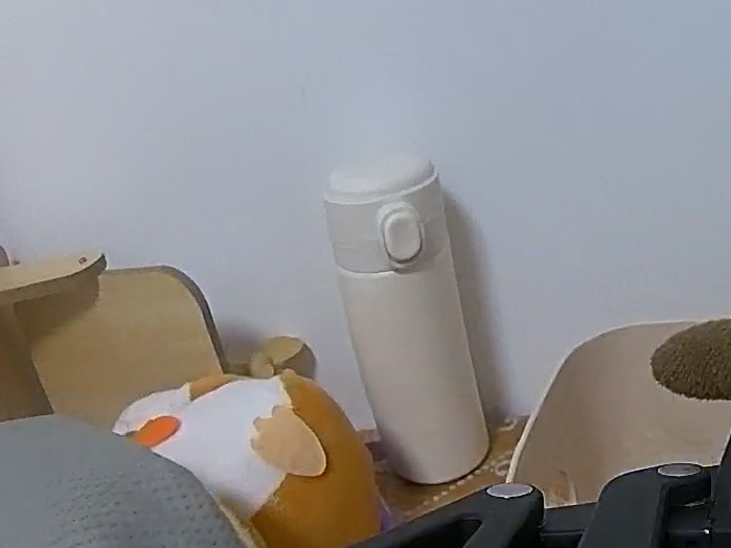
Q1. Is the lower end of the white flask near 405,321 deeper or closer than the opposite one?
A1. Deeper

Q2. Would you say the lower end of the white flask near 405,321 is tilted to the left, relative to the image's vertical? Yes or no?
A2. No

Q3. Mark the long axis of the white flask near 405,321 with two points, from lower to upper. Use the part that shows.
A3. 446,481 and 376,158

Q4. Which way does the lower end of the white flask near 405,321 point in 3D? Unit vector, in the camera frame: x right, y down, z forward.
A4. [0.20, 0.89, 0.41]

